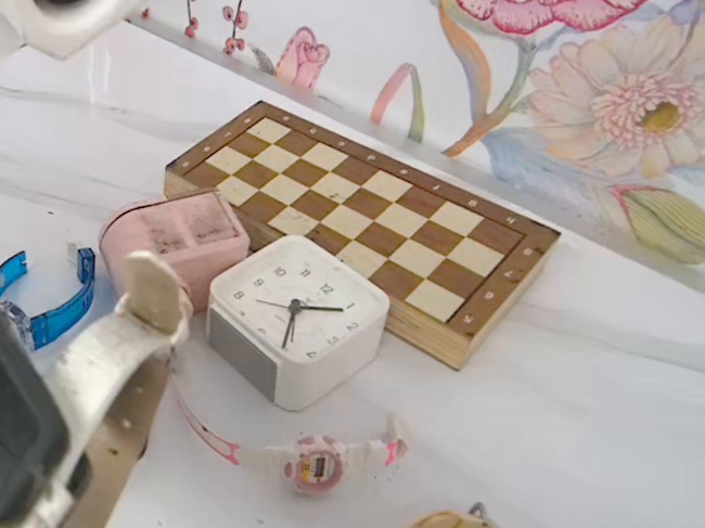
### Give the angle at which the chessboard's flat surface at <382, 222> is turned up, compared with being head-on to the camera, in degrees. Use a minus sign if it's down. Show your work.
Normal (right, down, forward): (0.17, -0.73, -0.66)
Result: 51

